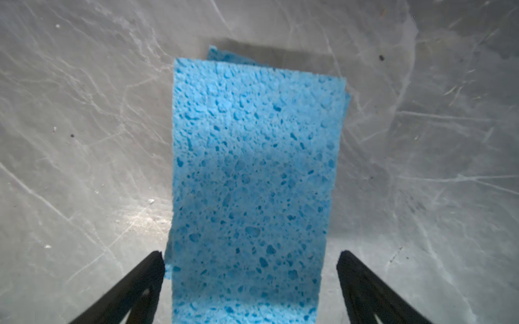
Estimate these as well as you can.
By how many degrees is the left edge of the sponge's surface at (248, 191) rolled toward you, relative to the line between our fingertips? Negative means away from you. 3
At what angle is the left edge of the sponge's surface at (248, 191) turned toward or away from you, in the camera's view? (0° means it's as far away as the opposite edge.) toward me by 2°
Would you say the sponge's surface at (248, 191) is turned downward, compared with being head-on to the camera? yes
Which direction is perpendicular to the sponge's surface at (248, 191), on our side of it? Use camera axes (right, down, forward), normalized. x=0.09, y=0.16, z=-0.98
